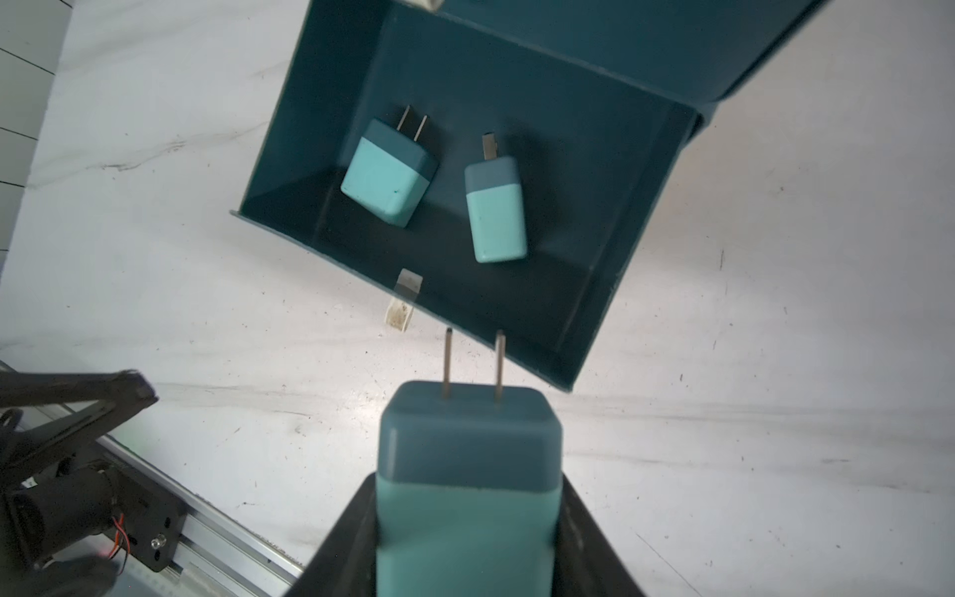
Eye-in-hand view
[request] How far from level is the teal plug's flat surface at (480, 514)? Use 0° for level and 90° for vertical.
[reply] 11°.
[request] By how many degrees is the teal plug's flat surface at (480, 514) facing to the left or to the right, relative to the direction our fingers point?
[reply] Left by 2°.
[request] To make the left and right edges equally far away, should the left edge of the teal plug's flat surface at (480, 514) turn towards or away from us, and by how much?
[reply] 0°.
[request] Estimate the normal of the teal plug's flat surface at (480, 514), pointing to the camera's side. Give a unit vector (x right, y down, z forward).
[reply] [0.00, 0.06, -1.00]
